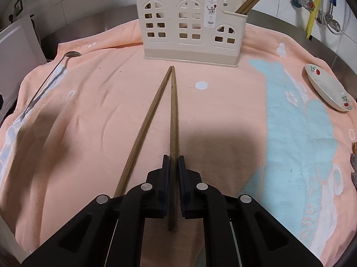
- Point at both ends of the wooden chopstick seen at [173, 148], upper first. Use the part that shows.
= [174, 66] and [172, 230]
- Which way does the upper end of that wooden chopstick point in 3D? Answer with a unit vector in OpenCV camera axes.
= [-0.01, -0.82, 0.57]
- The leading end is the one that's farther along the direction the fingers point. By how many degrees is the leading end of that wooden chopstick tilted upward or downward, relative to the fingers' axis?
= up by 37 deg
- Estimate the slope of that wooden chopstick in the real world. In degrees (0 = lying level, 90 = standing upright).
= 1 deg
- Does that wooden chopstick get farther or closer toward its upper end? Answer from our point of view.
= farther
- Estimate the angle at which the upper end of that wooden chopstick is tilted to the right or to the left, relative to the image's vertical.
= 0 deg
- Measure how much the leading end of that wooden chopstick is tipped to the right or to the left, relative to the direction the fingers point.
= right by 1 deg
